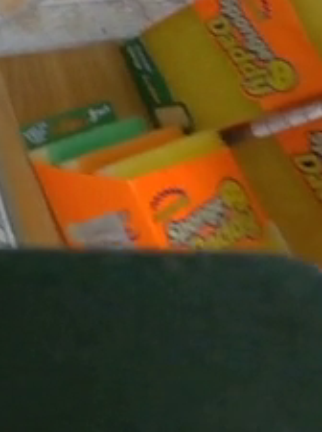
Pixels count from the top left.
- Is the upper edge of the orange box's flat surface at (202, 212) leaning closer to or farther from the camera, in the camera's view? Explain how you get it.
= Normal (right, down, forward): (0.65, -0.21, -0.73)
Result: Farther.
